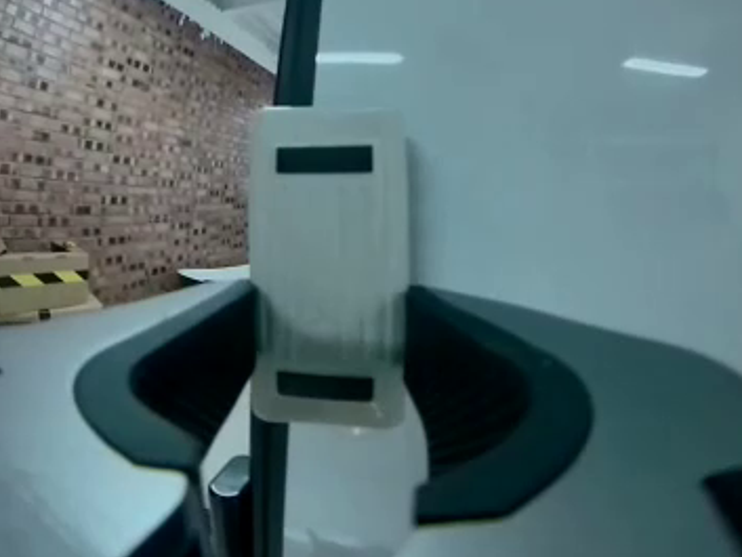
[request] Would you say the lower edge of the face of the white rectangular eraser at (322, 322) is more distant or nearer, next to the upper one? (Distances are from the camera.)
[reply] More distant
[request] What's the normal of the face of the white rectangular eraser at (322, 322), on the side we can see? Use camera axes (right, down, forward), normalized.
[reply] (0.04, 0.33, -0.94)
